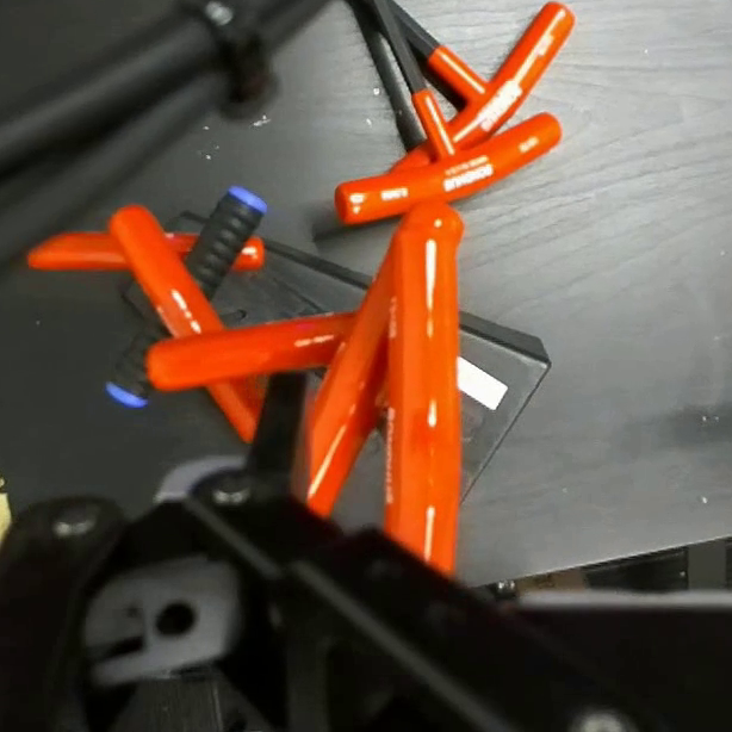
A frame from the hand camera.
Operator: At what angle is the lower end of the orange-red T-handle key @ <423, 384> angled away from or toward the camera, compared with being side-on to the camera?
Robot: 5° toward
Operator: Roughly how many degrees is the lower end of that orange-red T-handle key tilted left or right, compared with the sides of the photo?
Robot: 1° left
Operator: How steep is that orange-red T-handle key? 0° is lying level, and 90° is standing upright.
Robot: 9°
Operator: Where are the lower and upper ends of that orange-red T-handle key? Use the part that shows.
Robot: <421, 573> and <425, 203>
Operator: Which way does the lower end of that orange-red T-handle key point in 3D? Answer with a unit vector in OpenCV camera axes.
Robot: (-0.02, 0.99, -0.10)
